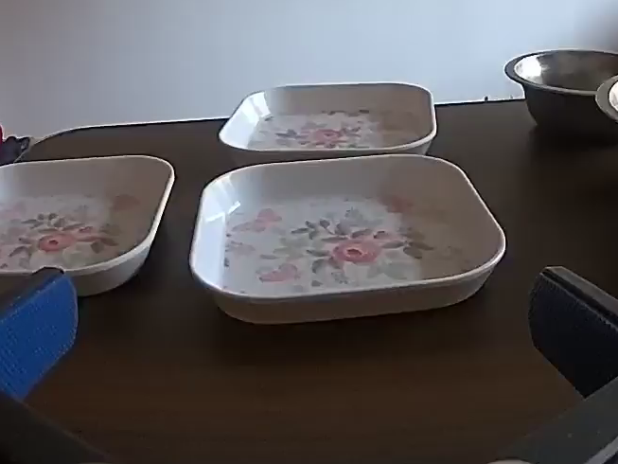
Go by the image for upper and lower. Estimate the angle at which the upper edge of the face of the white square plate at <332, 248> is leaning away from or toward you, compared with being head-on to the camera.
away by 62 degrees

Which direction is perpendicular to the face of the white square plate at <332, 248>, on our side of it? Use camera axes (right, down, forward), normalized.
[-0.06, -0.89, -0.45]

